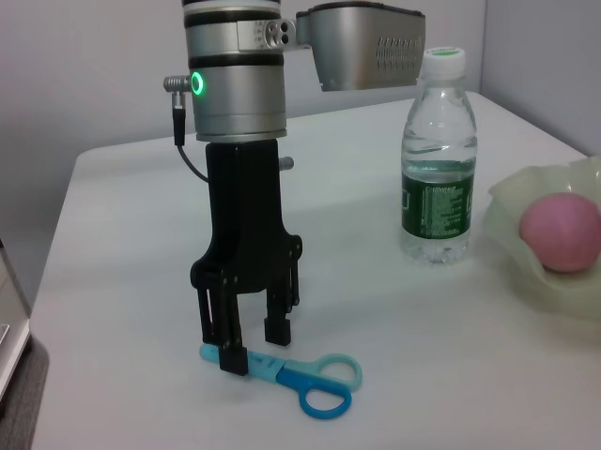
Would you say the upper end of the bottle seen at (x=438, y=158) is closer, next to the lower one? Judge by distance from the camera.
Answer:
yep
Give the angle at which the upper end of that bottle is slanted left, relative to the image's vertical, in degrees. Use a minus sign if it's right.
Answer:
-4
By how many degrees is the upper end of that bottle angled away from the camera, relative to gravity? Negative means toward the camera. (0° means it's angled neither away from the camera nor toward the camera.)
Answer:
11
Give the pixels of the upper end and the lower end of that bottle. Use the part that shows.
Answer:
(x=445, y=47) and (x=431, y=264)
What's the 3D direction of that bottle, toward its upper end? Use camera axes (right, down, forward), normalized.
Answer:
(-0.02, -0.94, -0.33)
